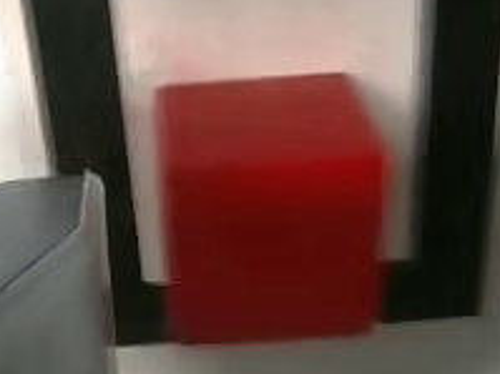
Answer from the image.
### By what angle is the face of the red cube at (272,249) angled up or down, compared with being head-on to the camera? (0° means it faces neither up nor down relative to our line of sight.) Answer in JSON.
{"direction": "down", "degrees": 30}

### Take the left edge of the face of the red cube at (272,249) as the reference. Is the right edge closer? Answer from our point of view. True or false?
false

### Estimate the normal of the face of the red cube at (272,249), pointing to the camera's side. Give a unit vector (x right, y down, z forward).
x=0.11, y=0.44, z=-0.89

